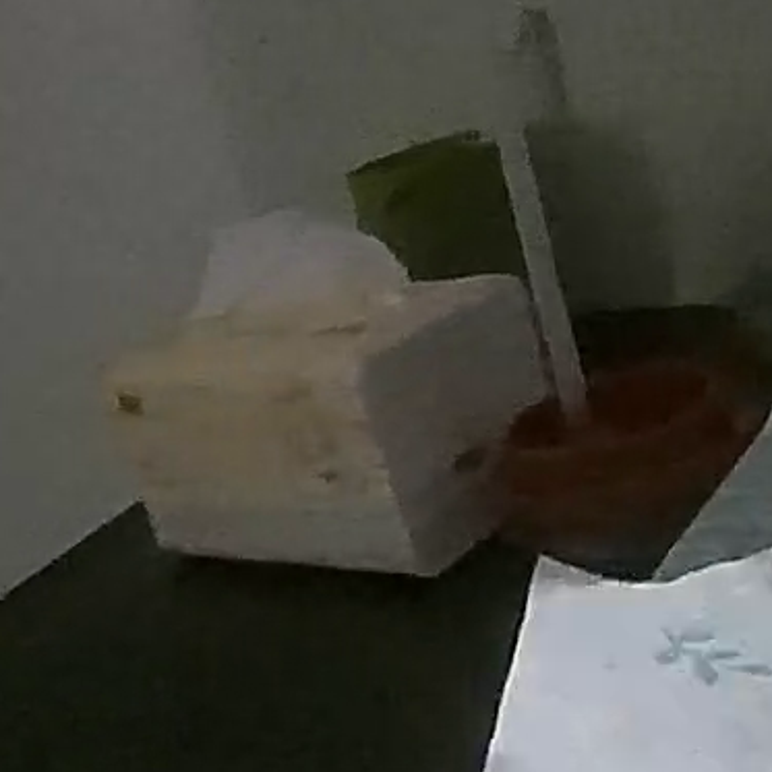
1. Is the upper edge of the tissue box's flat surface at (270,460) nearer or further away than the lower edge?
nearer
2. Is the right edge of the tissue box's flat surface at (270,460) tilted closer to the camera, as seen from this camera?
yes
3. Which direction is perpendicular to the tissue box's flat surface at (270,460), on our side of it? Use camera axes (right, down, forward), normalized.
x=-0.66, y=0.37, z=-0.65
